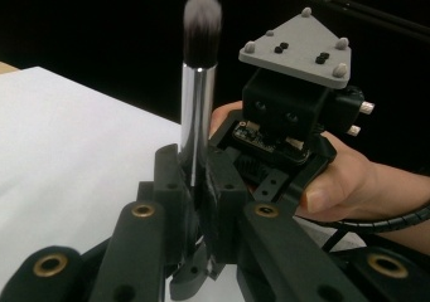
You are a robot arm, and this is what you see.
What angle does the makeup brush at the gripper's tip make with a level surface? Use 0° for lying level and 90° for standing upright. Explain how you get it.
Ends: upper <207, 0>; lower <189, 188>
Axis, lower to upper (right, down, forward): [0.12, -0.87, -0.47]
Up: [0.39, -0.83, -0.41]
Result: 74 degrees
